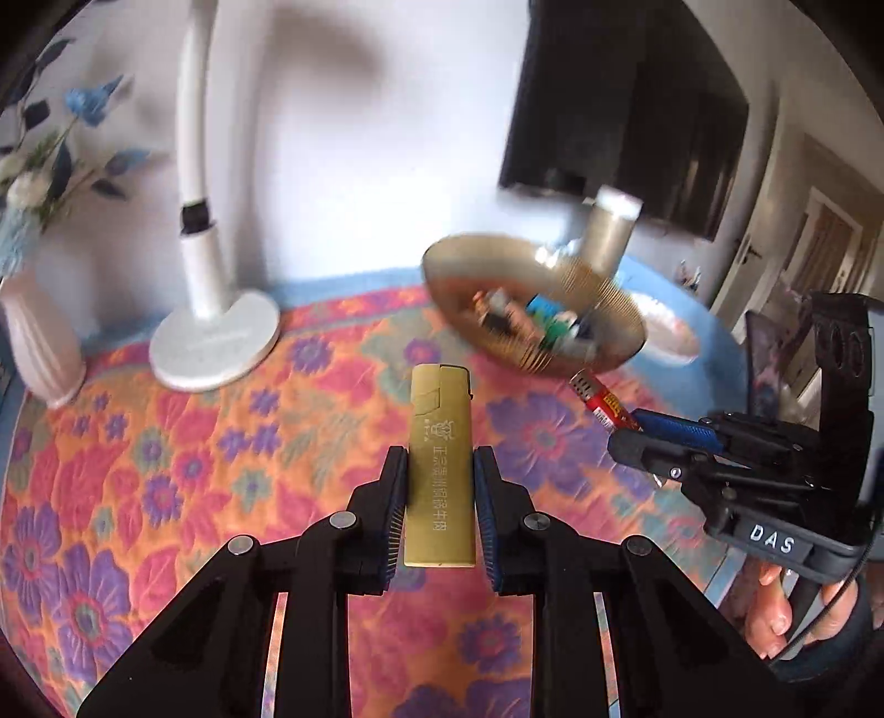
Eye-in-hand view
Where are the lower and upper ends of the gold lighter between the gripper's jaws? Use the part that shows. [440, 568] and [441, 363]
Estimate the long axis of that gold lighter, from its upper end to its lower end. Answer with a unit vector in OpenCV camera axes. x=0.00, y=0.80, z=-0.60
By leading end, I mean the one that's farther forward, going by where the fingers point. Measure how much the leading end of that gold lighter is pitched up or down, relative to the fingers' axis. Up by 40 deg
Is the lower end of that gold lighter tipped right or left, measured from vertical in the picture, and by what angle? 0 deg
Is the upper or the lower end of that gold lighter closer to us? Lower
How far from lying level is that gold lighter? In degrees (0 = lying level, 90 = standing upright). 13 deg
